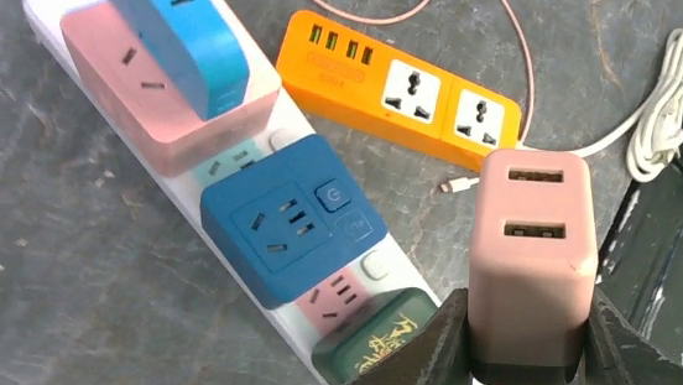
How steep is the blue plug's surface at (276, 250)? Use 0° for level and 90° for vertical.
1 degree

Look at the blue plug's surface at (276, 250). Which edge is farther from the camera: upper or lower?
Upper

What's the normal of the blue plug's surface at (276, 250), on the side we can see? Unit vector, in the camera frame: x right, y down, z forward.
(0.21, -0.24, -0.95)

